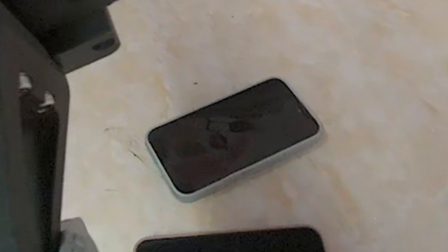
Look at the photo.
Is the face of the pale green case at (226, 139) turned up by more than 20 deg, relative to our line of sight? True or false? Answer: True
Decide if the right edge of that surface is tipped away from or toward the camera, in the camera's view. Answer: Away
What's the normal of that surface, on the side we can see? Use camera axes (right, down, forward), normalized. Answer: [0.12, -0.61, -0.79]
